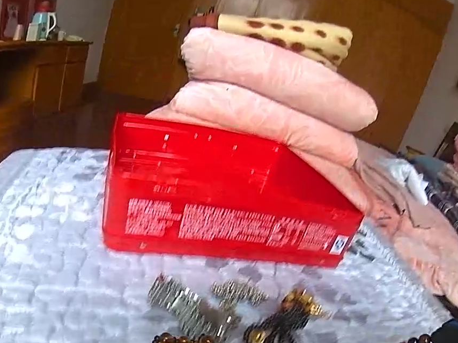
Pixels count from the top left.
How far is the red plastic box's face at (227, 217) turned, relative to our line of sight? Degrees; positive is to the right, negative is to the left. 18
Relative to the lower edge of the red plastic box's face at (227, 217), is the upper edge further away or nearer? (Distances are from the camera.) Nearer
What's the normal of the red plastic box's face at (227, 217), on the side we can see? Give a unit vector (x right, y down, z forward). [0.27, 0.37, -0.89]
